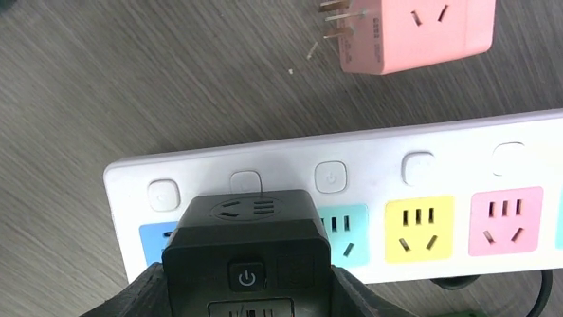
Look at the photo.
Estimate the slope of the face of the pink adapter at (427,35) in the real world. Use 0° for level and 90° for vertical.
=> 0°
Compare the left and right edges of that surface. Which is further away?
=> The right edge
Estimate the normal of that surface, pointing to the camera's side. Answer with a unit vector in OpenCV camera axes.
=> x=0.23, y=0.22, z=-0.95
